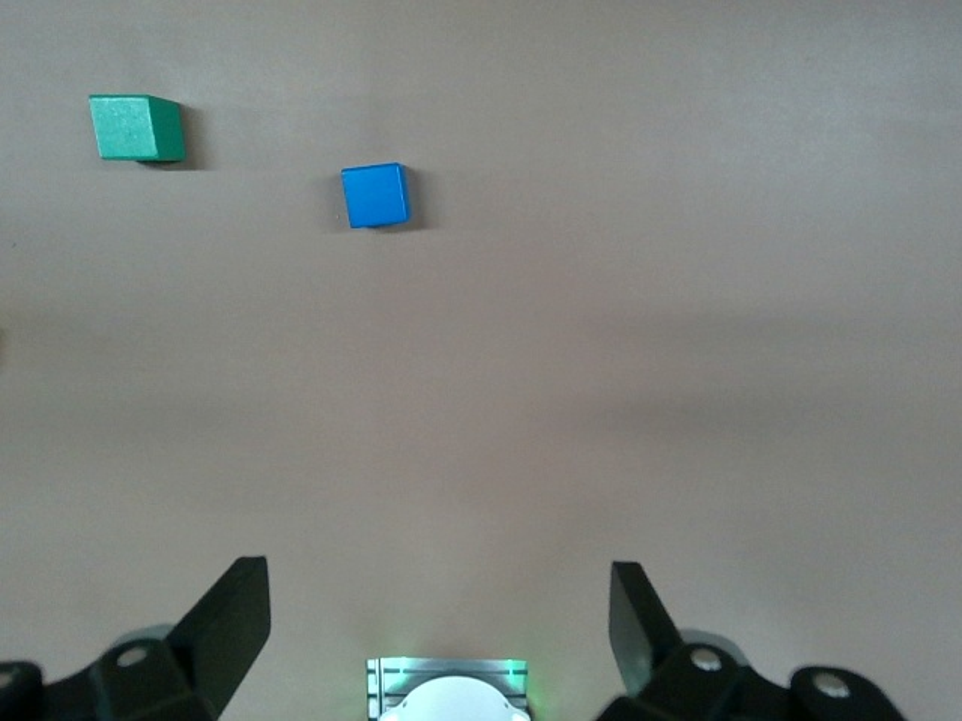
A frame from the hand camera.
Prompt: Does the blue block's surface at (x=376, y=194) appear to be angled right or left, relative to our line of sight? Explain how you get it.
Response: Normal (right, down, forward): [-0.08, 0.31, -0.95]
Result: left

